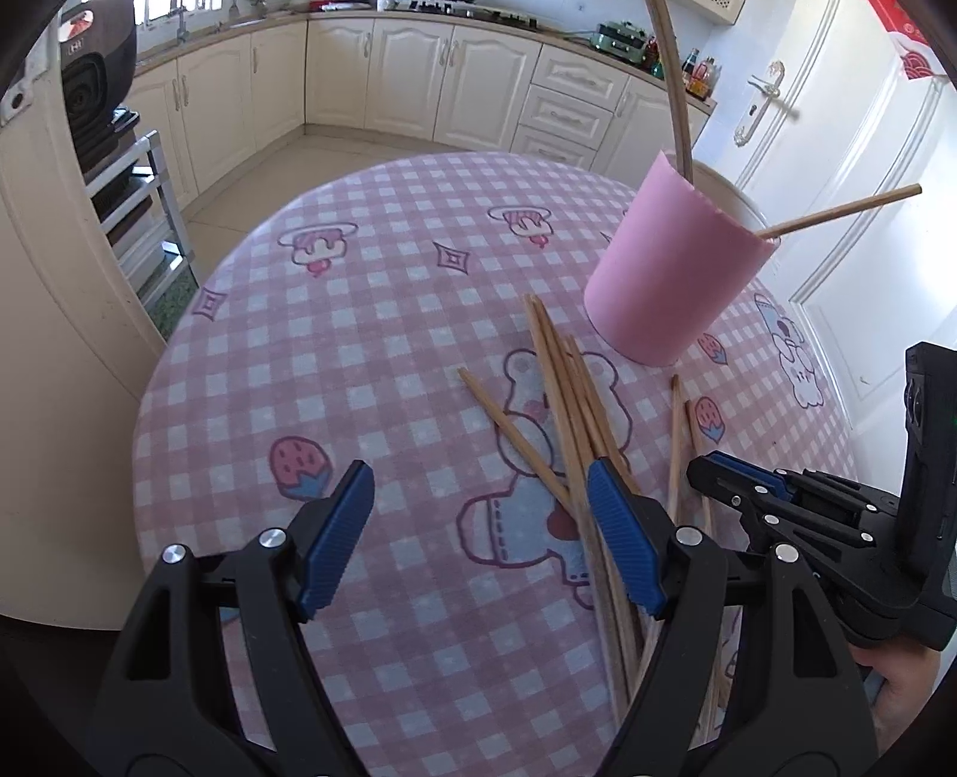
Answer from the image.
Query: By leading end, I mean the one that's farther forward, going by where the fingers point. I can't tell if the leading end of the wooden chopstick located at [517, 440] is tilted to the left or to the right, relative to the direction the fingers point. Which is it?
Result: to the left
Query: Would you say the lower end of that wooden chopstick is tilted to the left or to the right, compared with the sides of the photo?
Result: to the right
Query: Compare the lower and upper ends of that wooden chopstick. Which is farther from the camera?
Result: the upper end
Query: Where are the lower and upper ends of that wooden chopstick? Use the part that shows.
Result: [575, 510] and [460, 368]
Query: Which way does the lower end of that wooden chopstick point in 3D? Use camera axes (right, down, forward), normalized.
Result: x=0.59, y=0.74, z=-0.33
